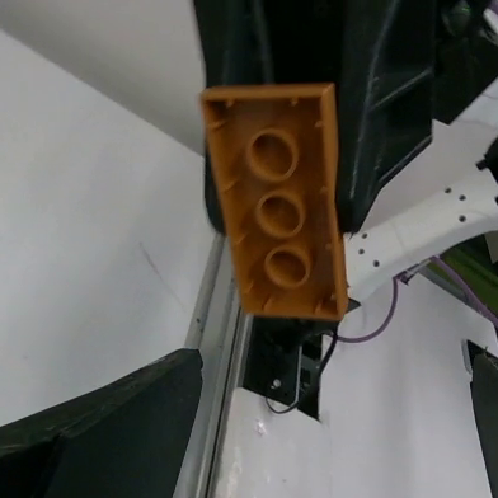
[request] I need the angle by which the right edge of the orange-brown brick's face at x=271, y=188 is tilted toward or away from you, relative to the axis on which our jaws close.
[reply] Toward me by 10 deg.
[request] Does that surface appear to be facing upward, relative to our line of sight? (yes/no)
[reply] No.
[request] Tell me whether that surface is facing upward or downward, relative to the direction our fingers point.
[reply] Upward.
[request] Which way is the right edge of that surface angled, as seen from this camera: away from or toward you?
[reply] Toward me.
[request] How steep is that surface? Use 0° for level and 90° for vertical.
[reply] 82 deg.
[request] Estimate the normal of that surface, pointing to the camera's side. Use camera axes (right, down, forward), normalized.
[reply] [-0.35, 0.39, -0.85]
